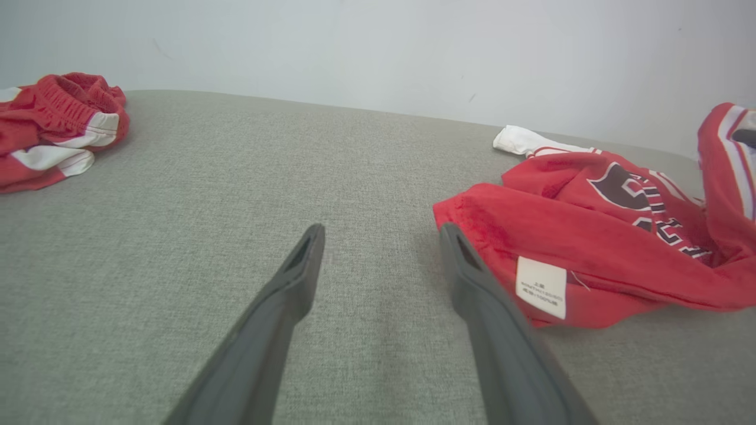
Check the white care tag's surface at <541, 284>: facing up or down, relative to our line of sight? up
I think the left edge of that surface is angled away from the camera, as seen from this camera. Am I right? no
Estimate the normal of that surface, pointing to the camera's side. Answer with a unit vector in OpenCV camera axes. [0.09, -0.68, -0.73]
